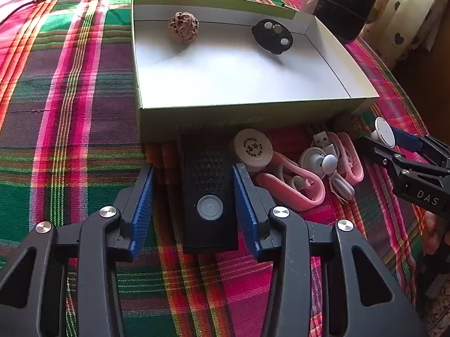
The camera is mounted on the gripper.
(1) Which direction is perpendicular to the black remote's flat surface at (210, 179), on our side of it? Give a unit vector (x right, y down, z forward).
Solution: [0.17, -0.38, -0.91]
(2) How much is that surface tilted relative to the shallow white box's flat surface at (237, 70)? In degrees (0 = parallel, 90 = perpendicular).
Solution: 9 degrees
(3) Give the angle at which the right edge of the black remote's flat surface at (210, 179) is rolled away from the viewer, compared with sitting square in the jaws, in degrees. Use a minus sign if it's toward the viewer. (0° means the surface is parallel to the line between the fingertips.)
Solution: 2
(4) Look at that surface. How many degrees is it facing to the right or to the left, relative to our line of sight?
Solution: right by 7 degrees
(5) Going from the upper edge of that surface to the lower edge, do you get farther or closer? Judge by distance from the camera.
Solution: closer
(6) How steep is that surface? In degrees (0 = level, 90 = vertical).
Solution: 8 degrees
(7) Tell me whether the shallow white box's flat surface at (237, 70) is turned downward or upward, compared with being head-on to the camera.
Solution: up
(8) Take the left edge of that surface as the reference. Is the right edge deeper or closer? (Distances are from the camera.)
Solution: deeper
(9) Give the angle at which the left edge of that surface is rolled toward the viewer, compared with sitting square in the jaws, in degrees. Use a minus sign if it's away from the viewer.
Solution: 10
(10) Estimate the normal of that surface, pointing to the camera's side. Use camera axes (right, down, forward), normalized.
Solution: [0.32, -0.36, -0.88]
